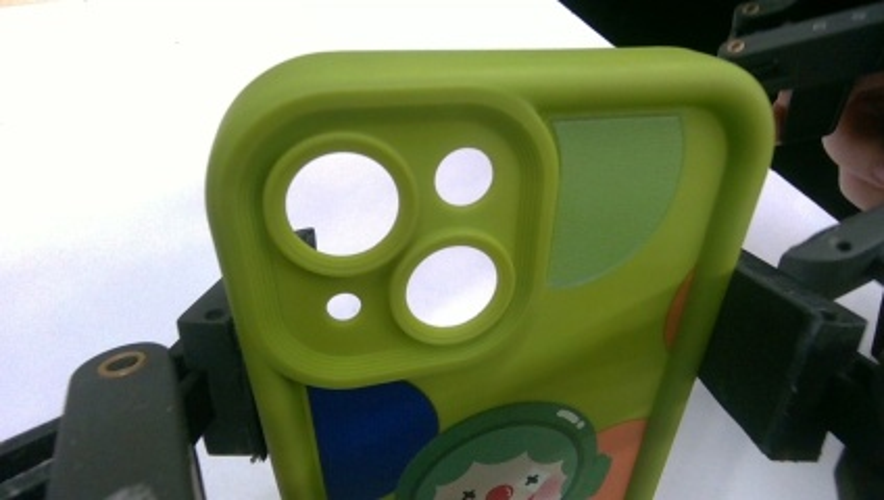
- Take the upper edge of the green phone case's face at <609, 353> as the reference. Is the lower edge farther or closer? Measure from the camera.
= farther
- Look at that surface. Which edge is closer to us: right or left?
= the left edge
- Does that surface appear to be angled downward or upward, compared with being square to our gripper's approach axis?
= down
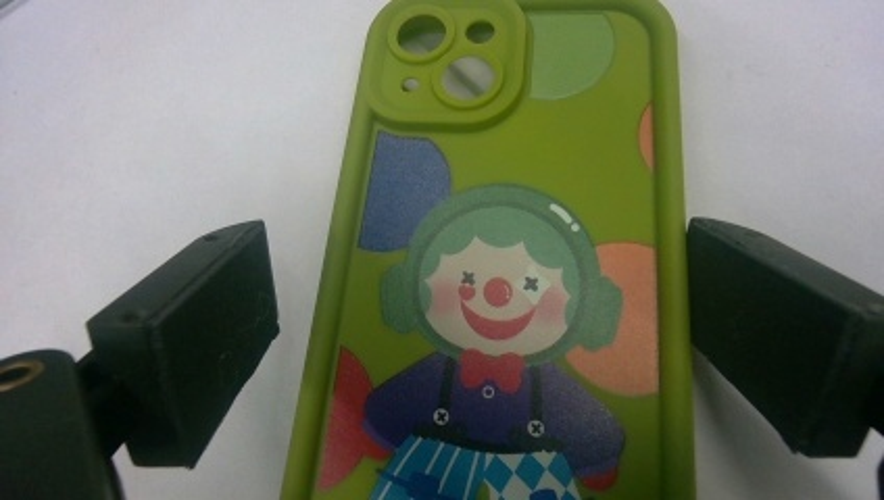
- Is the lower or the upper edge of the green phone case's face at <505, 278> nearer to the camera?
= the lower edge
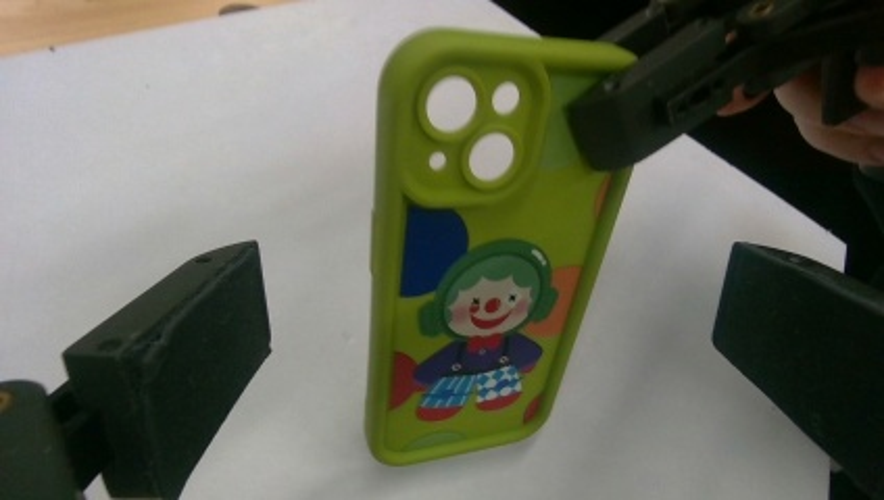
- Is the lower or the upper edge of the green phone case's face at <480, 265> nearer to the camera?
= the upper edge
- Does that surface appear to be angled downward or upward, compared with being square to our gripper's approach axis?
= down
